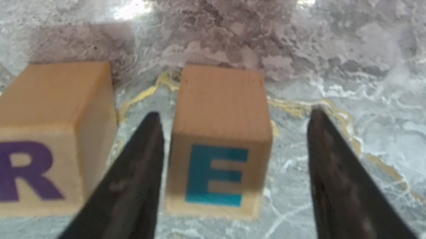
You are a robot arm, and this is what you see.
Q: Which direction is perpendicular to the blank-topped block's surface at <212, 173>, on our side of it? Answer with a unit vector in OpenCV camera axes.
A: (-0.02, 0.66, -0.75)
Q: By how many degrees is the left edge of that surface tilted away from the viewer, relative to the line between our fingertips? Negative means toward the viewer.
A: -2
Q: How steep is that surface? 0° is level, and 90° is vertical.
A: 0°.
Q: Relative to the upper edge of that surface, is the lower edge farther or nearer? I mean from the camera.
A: Farther.
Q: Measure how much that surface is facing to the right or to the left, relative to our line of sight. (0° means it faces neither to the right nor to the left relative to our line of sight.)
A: 1° to the left.
